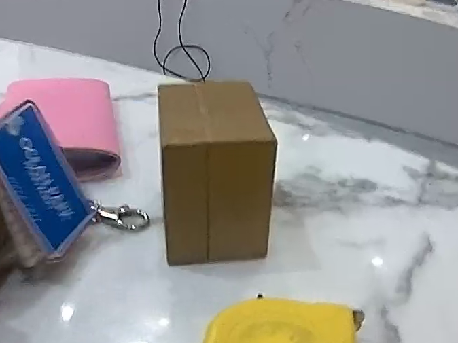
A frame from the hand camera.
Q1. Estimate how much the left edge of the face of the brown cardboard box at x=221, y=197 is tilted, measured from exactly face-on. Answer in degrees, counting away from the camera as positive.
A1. -9

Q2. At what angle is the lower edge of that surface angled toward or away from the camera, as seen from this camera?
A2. 34° away

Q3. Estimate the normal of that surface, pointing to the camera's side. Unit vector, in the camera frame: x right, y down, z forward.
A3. [0.15, 0.52, -0.84]

